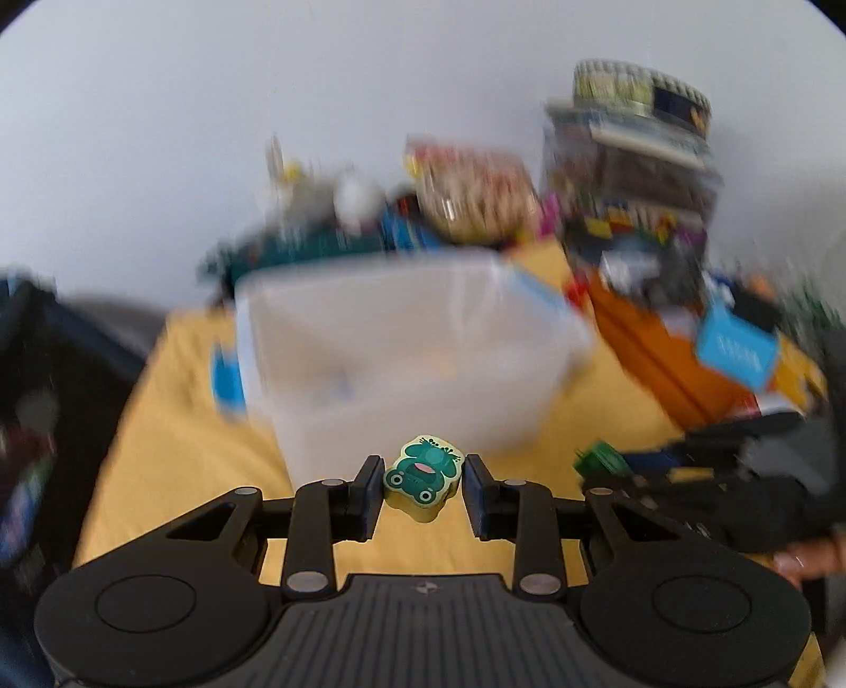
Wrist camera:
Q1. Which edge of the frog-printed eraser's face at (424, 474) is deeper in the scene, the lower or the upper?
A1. Upper

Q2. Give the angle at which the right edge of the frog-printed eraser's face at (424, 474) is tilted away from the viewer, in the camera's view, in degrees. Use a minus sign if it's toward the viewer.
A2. 6

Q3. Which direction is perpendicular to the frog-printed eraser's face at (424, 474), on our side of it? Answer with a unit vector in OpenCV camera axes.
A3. [0.10, -0.64, -0.76]

